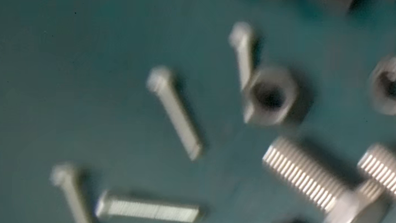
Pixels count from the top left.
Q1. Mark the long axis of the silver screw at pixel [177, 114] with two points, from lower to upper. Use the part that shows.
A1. [199, 158] and [153, 66]

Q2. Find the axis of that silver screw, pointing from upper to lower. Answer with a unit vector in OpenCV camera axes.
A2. [0.30, 0.85, -0.44]

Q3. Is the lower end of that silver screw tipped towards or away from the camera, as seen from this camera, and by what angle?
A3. Towards the camera by 26°

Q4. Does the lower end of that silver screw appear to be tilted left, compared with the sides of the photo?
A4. No

